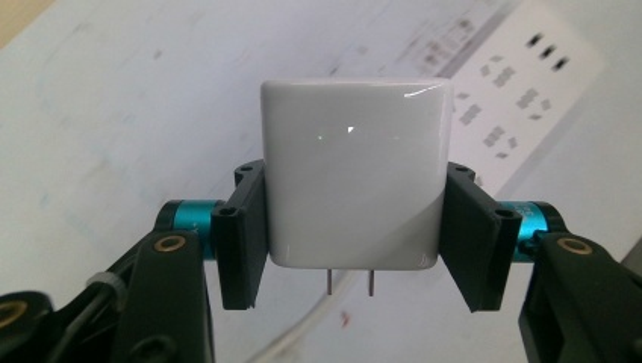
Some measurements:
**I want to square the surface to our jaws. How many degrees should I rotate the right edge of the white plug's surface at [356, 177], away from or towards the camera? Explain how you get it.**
Normal (right, down, forward): [-0.02, 0.27, -0.96]
Line between the fingertips: [1.00, 0.01, 0.00]
Result: turn it away from the camera by 1°

